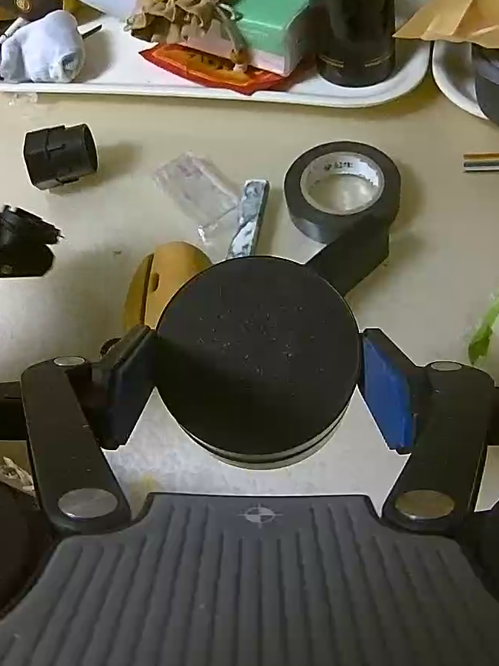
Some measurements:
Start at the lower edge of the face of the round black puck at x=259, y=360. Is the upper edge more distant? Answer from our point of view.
Yes
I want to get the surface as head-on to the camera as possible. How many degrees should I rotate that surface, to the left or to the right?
Turn it 5° to the right
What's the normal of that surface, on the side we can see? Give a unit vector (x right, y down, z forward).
[-0.10, -0.34, -0.94]
